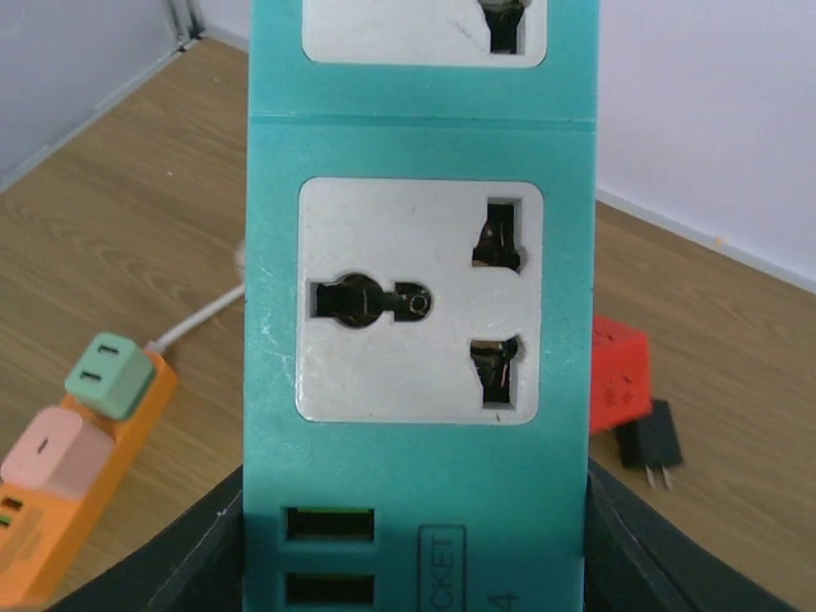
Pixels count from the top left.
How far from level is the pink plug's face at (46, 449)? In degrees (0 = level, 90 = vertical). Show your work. Normal (right, down, forward): x=0.11, y=-0.49, z=-0.86
Up: x=0.10, y=-0.50, z=-0.86
Result: 1 deg
